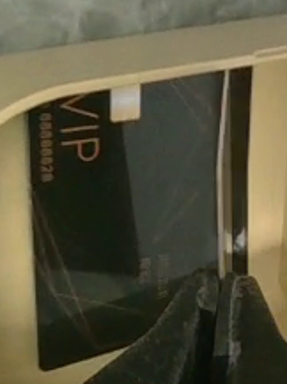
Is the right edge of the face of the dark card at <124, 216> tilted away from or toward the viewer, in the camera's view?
Away
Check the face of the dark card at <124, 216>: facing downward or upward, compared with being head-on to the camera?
Down
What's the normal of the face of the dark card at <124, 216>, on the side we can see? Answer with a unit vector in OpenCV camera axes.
[0.47, 0.33, -0.82]
